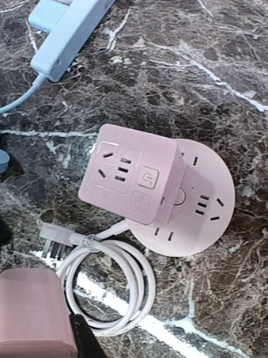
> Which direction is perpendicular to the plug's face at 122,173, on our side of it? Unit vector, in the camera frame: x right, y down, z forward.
x=-0.27, y=-0.18, z=-0.94
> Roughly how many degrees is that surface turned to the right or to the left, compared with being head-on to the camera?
19° to the left.
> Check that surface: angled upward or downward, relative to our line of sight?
Upward.
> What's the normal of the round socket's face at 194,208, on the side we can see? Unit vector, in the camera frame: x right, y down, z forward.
x=-0.23, y=-0.18, z=-0.96
